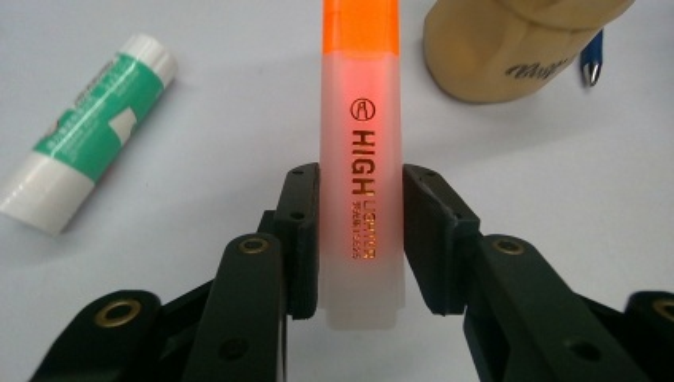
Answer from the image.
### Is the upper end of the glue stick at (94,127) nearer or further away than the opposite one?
further away

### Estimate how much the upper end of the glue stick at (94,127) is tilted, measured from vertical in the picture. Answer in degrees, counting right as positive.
37

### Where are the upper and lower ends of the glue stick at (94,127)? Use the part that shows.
(158,42) and (22,222)

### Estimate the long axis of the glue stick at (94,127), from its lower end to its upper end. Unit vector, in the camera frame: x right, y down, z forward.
[0.34, -0.86, 0.37]

